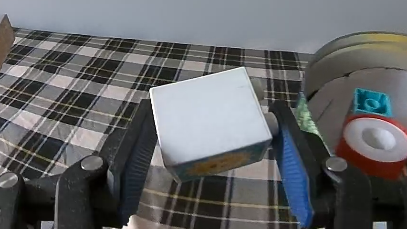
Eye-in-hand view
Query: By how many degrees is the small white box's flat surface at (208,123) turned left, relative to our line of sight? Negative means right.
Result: 0
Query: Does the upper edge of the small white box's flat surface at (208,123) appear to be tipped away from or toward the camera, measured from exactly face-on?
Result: Away from the camera
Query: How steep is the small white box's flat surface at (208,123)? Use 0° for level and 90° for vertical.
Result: 23°
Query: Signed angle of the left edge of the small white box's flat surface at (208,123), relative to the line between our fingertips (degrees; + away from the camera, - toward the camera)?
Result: 0
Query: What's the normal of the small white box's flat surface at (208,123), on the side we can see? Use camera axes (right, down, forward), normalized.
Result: (-0.02, -0.44, -0.90)
